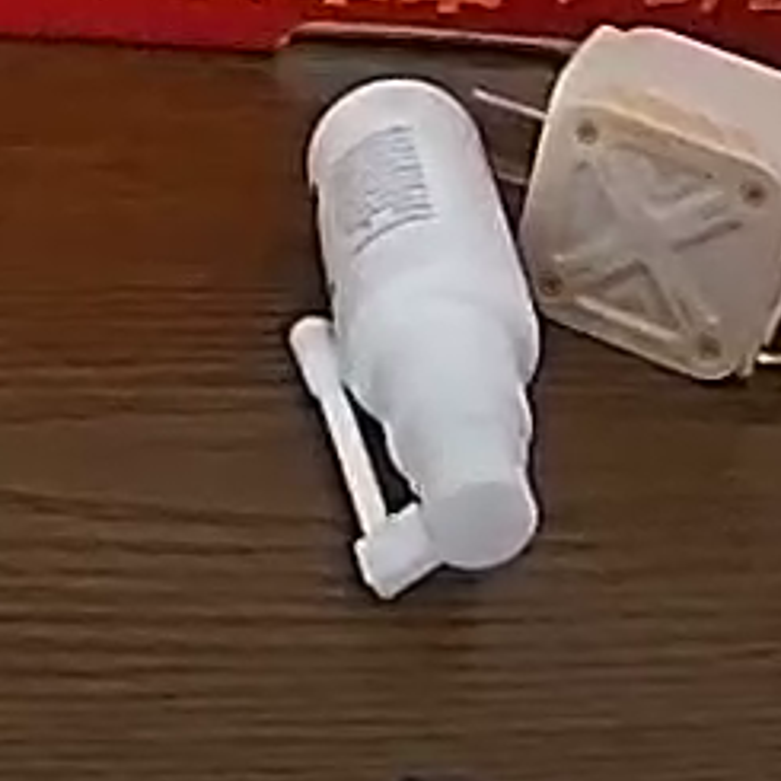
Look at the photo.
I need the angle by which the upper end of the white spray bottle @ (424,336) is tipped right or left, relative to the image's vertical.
Left by 6°
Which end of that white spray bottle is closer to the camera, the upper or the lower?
Lower
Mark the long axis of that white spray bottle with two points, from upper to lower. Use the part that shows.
(394,80) and (447,592)
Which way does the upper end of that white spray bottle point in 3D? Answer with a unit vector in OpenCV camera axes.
(-0.07, -0.73, 0.68)
